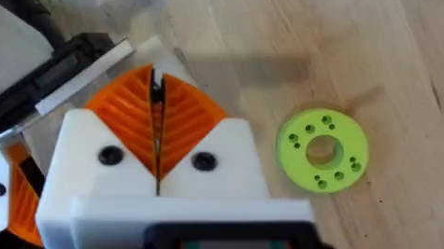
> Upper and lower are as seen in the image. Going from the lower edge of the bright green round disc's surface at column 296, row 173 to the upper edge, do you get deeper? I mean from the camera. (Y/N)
N
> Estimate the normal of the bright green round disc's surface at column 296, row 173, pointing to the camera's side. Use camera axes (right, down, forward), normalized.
(0.07, 0.19, -0.98)
